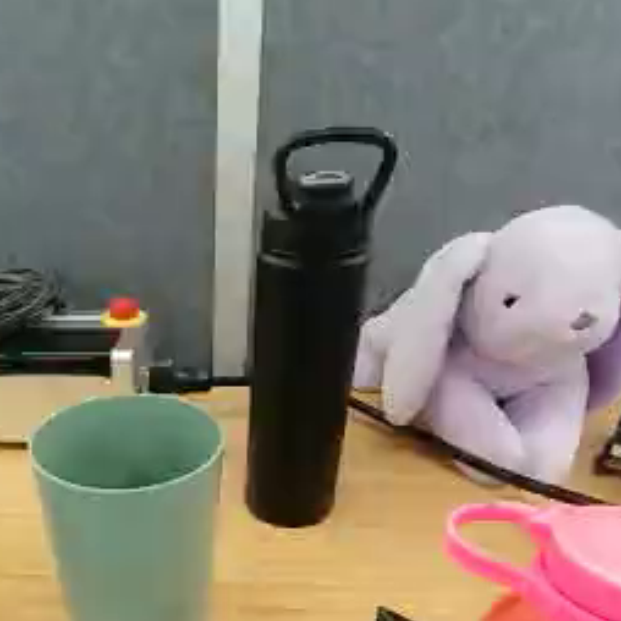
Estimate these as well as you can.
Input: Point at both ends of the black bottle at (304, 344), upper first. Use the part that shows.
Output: (326, 129) and (285, 528)
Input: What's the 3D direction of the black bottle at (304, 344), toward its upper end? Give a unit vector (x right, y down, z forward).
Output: [0.06, -0.95, -0.31]
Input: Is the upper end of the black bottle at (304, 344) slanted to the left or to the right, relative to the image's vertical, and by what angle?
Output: 6° to the right
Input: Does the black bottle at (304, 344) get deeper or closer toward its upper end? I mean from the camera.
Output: closer
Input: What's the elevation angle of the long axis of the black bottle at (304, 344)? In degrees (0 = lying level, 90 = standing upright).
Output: 88°
